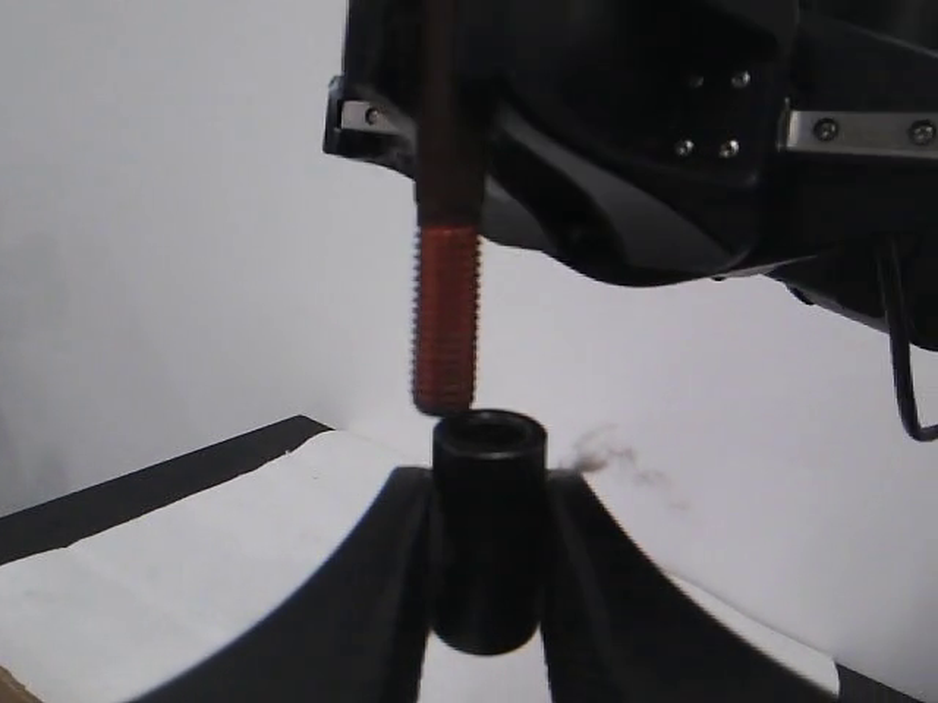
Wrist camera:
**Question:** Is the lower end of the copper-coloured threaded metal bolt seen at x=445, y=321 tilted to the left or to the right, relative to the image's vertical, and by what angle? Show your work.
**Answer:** Ends: lower x=442, y=416; upper x=447, y=226
Result: left by 2 degrees

